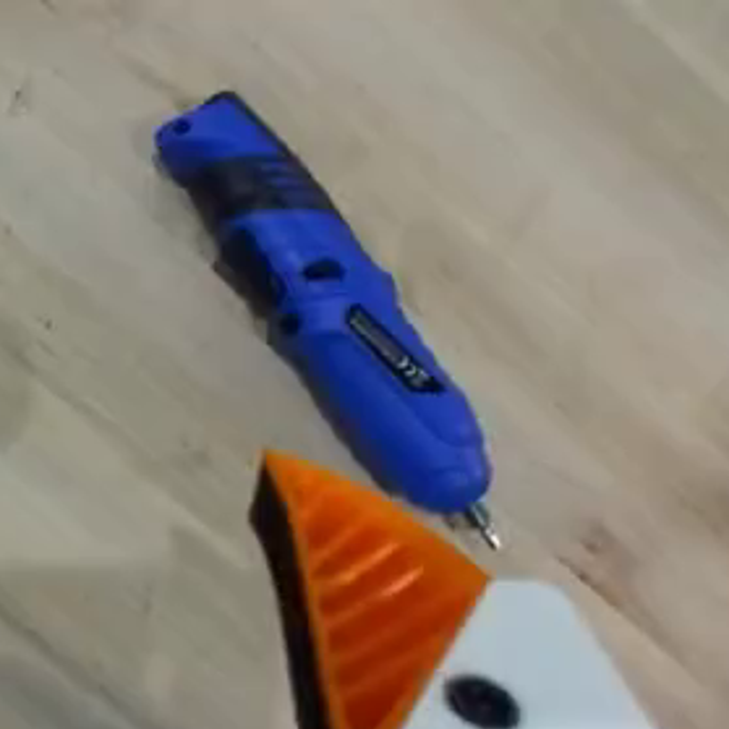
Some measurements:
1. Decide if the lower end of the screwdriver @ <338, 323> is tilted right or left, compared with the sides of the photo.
Right
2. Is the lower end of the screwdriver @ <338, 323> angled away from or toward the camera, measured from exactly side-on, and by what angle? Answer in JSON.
{"direction": "none", "degrees": 0}
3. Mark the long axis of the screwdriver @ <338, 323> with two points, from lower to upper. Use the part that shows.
<491, 550> and <190, 104>
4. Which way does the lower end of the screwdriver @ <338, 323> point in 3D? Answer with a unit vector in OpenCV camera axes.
x=0.54, y=0.84, z=0.04
